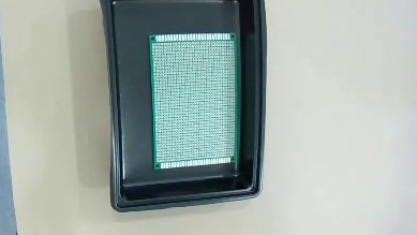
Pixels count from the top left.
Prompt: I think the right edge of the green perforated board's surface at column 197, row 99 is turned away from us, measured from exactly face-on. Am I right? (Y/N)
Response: Y

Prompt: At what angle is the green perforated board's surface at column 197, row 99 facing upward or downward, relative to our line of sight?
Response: 10° down

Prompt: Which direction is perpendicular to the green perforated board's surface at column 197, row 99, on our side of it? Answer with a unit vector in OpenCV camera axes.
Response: x=0.34, y=0.20, z=-0.92

